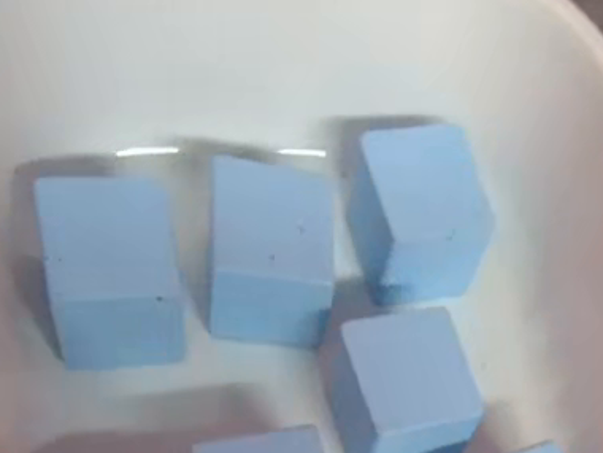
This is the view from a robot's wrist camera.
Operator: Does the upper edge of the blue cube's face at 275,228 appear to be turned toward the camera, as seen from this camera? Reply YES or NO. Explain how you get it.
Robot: Normal (right, down, forward): (0.07, -0.57, -0.82)
Result: NO
